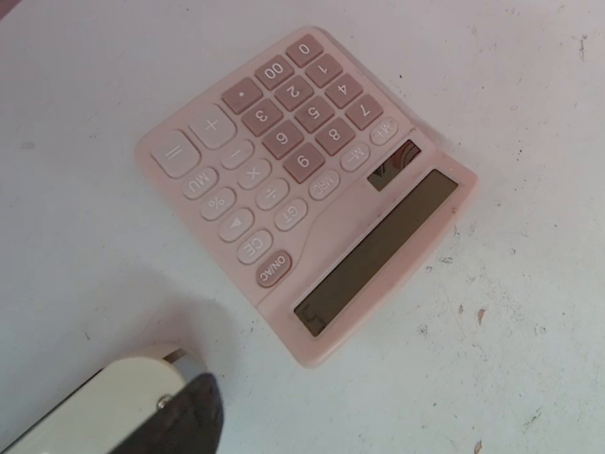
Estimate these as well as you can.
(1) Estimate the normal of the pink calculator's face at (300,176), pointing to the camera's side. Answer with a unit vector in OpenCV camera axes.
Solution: x=-0.13, y=-0.27, z=-0.96
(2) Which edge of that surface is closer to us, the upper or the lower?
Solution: The lower edge
